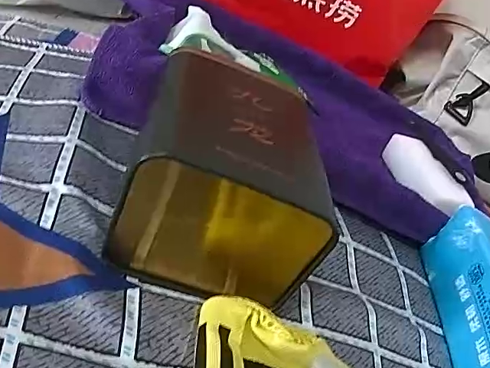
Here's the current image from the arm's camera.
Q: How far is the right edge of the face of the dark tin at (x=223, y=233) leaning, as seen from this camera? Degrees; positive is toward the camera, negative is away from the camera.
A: 2
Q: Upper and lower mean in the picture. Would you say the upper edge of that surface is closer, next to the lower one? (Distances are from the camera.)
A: yep
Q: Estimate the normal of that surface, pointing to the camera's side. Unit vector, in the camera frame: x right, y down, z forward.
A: x=0.00, y=0.59, z=-0.81
